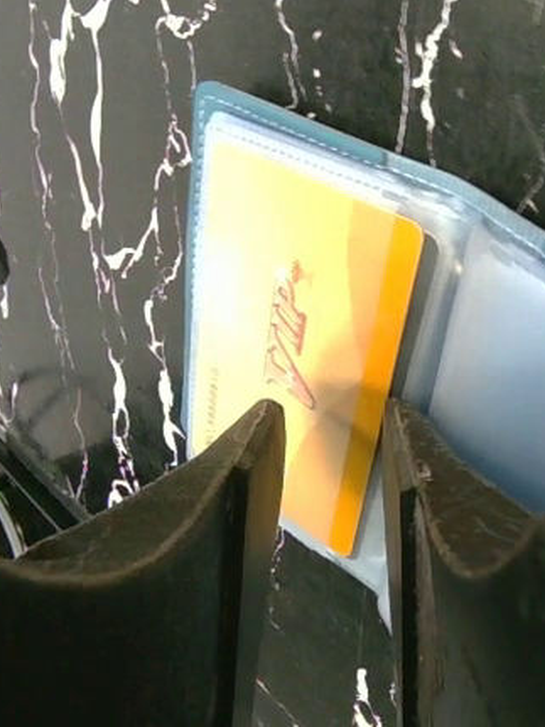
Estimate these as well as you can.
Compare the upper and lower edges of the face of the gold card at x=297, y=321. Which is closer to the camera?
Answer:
Upper
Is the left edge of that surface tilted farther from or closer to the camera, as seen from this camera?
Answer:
Farther
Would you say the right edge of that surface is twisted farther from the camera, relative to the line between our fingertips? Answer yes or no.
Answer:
No
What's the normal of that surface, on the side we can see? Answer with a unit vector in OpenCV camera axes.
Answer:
x=-0.70, y=0.31, z=-0.64
